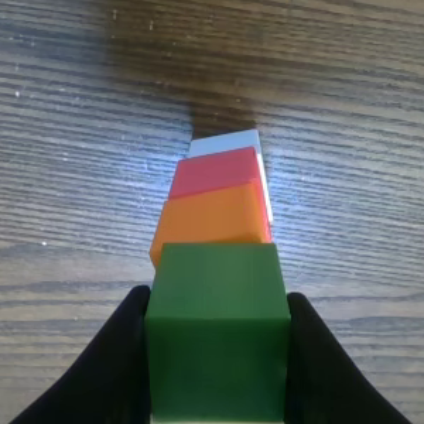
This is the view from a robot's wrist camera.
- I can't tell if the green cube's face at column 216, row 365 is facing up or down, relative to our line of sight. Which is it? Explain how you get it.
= Normal (right, down, forward): x=-0.01, y=0.27, z=-0.96
Result: down
